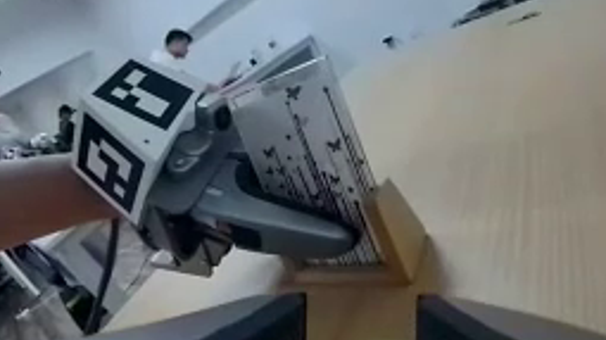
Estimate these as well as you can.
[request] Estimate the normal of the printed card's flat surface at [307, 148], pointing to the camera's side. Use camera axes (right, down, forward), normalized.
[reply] x=-0.48, y=0.38, z=-0.79
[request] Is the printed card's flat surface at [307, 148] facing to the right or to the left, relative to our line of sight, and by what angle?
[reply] 30° to the left
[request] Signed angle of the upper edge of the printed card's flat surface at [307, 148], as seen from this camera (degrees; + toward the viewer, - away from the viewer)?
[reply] 22
